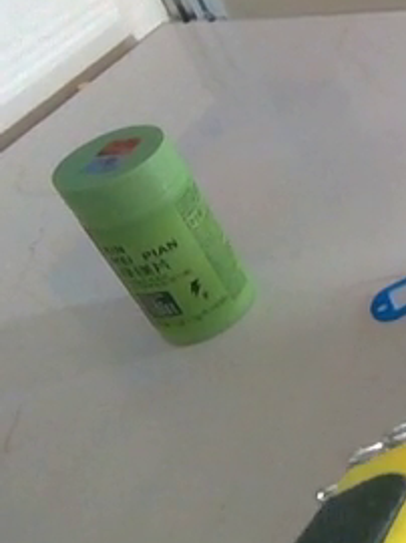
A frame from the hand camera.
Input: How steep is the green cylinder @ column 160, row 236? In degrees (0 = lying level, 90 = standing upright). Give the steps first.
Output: Ends: lower column 221, row 331; upper column 96, row 137
Axis, upper to lower (right, down, forward): [0.44, 0.73, 0.53]
Up: [-0.42, -0.71, -0.56]
Result: 87 degrees
